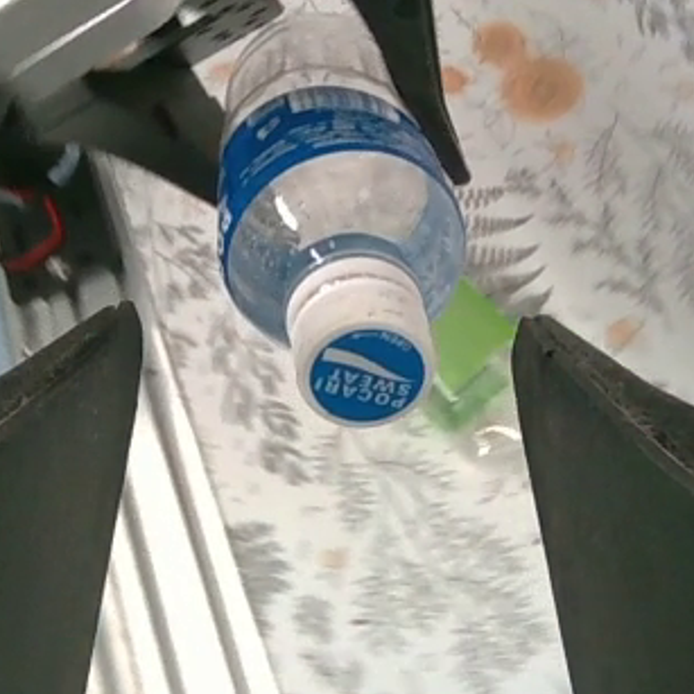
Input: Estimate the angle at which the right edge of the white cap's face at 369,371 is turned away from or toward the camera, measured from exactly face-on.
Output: away by 7°
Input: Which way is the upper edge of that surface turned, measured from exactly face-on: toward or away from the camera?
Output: toward
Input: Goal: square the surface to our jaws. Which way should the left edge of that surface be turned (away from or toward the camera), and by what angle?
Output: turn it away from the camera by 4°
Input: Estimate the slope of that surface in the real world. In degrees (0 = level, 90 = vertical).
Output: 55°
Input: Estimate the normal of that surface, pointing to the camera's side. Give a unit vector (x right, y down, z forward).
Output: [0.08, 0.54, -0.84]
